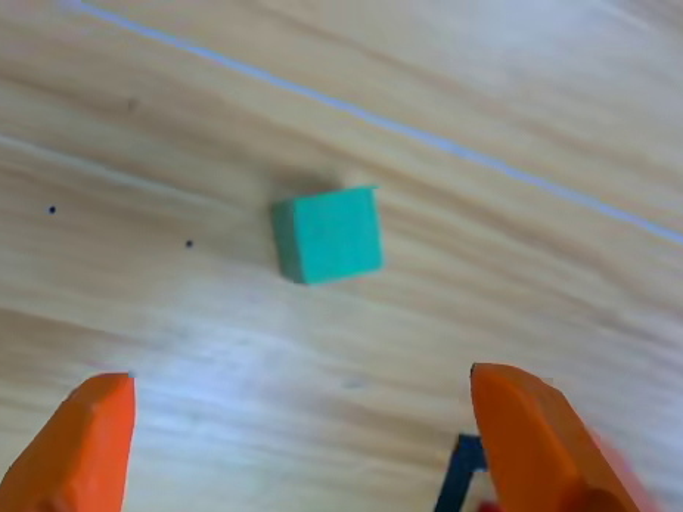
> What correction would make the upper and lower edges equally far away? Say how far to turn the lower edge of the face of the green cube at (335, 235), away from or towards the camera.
0 degrees
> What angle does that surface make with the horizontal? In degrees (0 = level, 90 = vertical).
2 degrees
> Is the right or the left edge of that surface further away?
right
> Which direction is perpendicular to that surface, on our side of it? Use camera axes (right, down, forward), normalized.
x=0.32, y=0.03, z=-0.95
